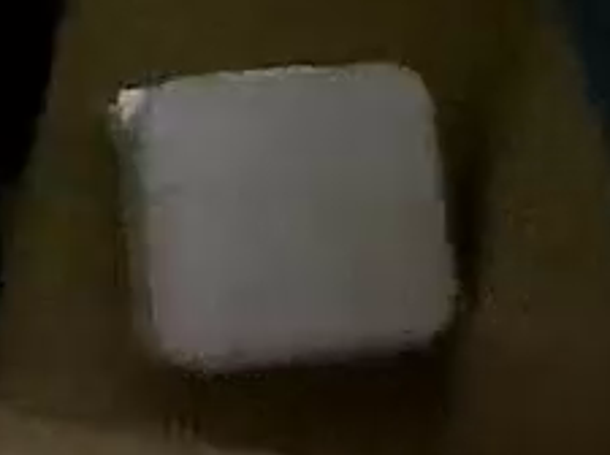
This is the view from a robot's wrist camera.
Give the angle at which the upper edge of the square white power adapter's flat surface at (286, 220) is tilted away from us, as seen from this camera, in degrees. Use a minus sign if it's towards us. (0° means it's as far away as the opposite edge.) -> 6
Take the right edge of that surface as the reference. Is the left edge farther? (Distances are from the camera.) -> Nope
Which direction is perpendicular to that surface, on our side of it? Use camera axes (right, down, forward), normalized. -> (0.16, -0.10, -0.98)
